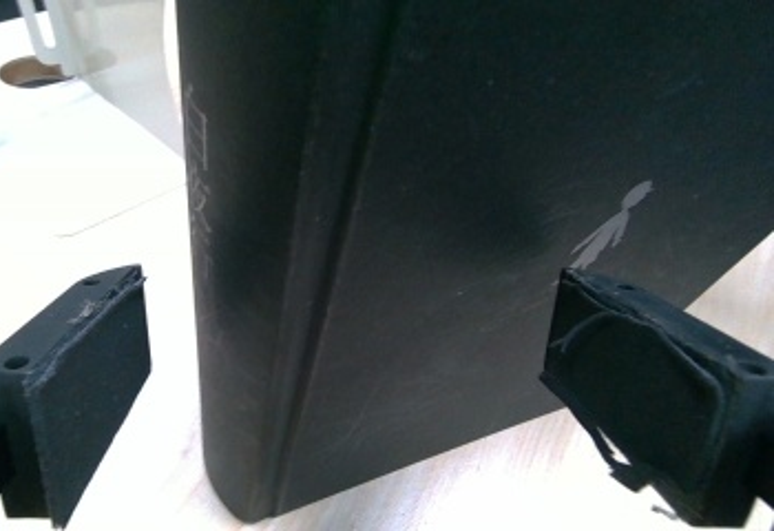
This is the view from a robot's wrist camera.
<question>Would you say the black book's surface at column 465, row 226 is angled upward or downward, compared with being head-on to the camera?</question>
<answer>Down</answer>
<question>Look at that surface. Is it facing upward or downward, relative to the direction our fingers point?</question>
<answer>Down</answer>
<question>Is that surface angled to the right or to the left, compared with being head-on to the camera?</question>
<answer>Right</answer>
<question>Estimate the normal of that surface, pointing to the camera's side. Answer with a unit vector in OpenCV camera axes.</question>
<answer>(0.49, 0.64, -0.60)</answer>
